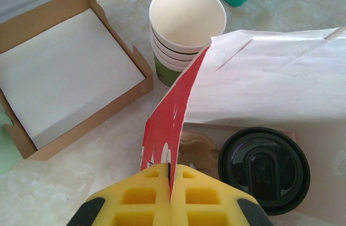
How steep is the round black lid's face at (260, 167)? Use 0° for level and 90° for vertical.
18°
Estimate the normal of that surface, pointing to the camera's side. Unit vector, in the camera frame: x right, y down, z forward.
x=-0.18, y=-0.28, z=-0.94
